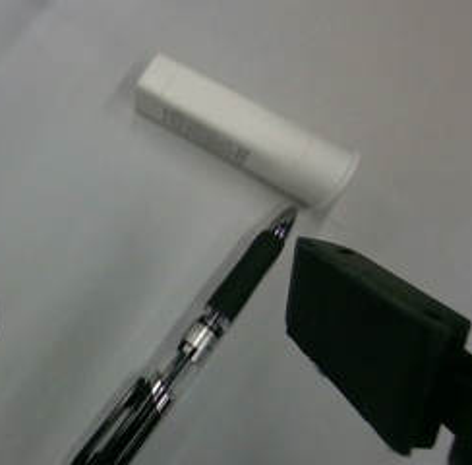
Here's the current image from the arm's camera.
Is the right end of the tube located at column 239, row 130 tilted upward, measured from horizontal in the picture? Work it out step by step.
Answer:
Ends: right column 341, row 194; left column 143, row 71
Result: no
